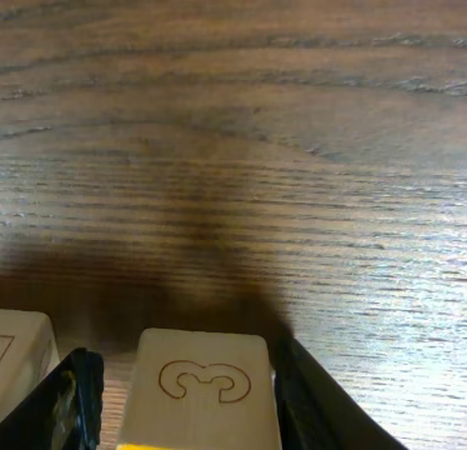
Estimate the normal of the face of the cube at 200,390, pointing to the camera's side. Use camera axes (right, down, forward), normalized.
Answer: (0.07, -0.84, -0.54)
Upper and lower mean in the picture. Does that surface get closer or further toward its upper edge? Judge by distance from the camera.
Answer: further
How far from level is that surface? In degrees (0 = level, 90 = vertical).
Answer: 84°
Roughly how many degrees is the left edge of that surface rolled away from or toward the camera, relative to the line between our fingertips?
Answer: 1° away
